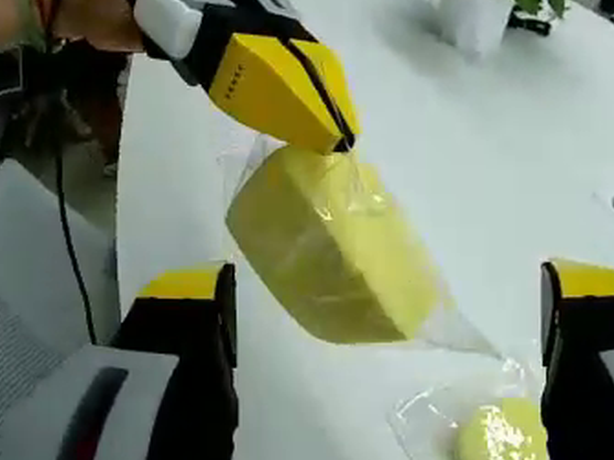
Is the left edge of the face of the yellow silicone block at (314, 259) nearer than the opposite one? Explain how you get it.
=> Normal (right, down, forward): x=-0.65, y=0.44, z=-0.62
Result: no
